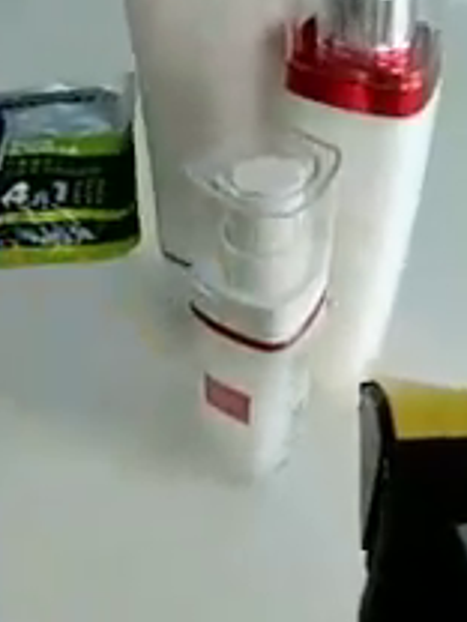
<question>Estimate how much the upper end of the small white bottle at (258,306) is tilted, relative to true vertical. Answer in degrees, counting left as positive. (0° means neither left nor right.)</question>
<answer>-1</answer>
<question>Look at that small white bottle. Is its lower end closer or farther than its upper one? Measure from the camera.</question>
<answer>farther</answer>
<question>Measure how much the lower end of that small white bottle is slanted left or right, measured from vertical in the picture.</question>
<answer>left by 5°</answer>
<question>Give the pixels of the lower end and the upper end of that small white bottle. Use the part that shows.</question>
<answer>(237,475) and (270,134)</answer>
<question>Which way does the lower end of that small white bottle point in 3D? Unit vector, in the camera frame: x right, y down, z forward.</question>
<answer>(-0.04, 0.73, 0.68)</answer>
